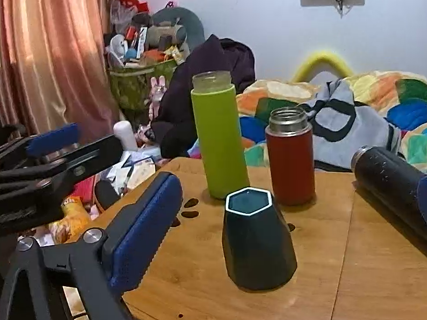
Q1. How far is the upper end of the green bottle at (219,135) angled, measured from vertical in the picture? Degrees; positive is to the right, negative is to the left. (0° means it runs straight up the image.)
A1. -10

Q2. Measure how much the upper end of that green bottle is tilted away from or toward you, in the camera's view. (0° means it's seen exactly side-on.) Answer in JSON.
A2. {"direction": "toward", "degrees": 21}

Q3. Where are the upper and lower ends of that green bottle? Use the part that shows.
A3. (209,72) and (231,197)

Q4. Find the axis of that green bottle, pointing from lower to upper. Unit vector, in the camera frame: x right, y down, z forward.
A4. x=-0.18, y=-0.89, z=-0.42

